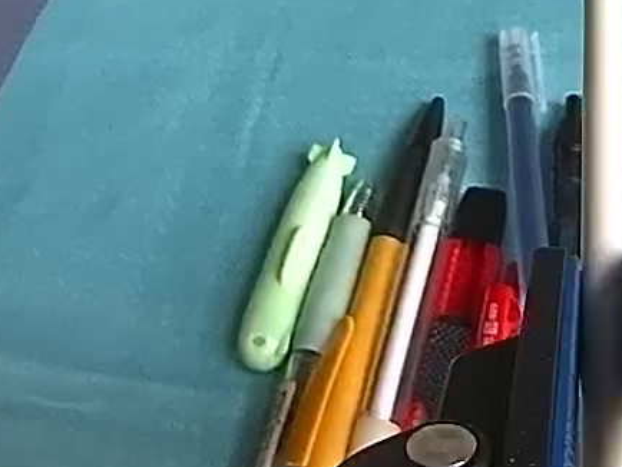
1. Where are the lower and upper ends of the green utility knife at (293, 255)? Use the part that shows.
(250, 370) and (338, 140)
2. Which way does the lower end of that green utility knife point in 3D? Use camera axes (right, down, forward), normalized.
x=-0.33, y=0.81, z=-0.49
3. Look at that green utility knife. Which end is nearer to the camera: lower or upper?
Lower
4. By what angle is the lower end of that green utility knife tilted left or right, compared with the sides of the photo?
Left by 21 degrees
